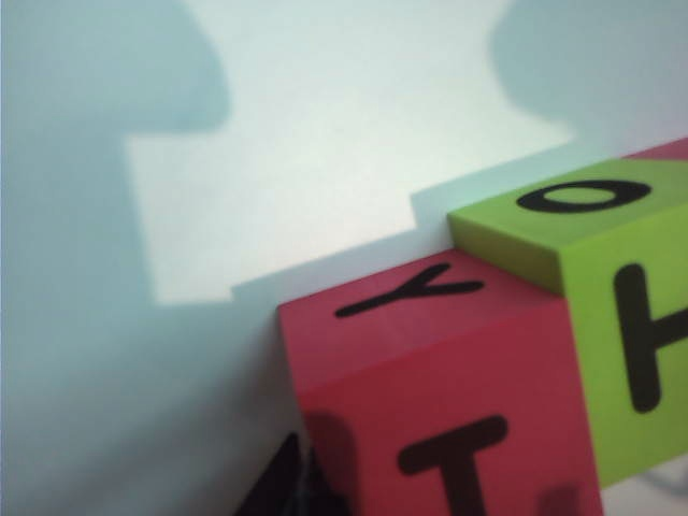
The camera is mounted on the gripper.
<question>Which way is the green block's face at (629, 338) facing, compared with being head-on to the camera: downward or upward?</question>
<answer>Down</answer>
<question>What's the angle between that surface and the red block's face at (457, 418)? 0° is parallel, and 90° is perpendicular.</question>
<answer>1 degree</answer>
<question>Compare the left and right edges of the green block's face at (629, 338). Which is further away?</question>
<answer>The right edge</answer>
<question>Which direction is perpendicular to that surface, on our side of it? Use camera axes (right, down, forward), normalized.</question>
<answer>[0.23, 0.18, -0.96]</answer>
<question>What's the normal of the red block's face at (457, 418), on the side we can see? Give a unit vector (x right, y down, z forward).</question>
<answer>[0.22, 0.17, -0.96]</answer>
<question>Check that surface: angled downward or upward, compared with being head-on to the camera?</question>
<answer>Down</answer>
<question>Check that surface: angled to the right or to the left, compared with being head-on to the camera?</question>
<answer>Right</answer>
